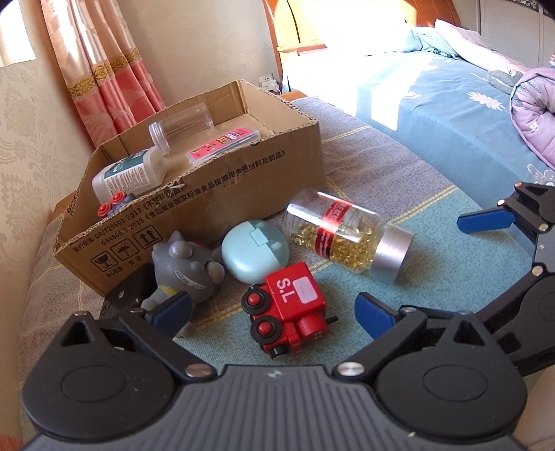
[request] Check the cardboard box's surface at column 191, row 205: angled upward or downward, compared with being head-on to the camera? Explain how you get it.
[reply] Normal (right, down, forward): x=0.41, y=0.61, z=-0.68
Result: Down.
